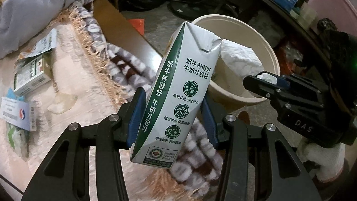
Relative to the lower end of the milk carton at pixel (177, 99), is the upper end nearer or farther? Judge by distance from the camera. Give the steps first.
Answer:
Ends: upper (202, 27); lower (147, 168)
Axis, lower to upper (right, down, forward): (0.35, -0.93, -0.14)
Result: nearer
